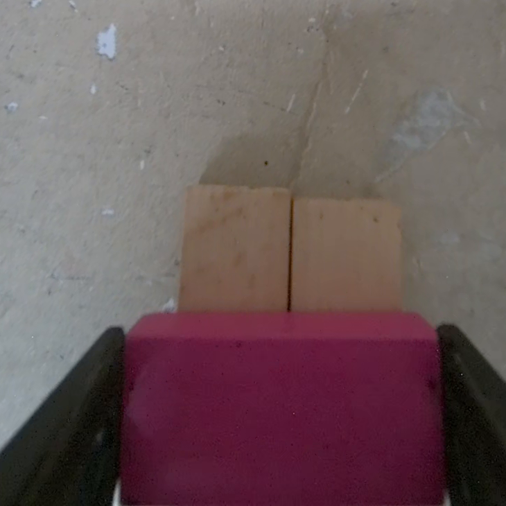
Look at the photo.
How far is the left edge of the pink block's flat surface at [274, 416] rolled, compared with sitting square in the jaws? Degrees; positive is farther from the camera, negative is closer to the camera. -1
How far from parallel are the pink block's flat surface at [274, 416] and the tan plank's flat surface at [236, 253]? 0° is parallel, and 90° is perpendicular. 5 deg.
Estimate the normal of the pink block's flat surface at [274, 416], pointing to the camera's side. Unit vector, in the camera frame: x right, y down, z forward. [-0.03, 0.06, -1.00]
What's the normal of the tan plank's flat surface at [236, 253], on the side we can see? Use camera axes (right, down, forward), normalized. [-0.05, 0.15, -0.99]
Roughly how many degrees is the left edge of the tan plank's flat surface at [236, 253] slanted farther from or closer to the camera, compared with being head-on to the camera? 5 deg farther.
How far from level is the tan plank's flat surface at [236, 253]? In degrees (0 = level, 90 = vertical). 1 deg.
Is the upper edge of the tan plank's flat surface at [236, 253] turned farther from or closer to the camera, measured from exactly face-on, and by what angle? 9 deg closer.
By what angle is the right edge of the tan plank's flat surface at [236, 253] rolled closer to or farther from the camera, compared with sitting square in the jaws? 0 deg.
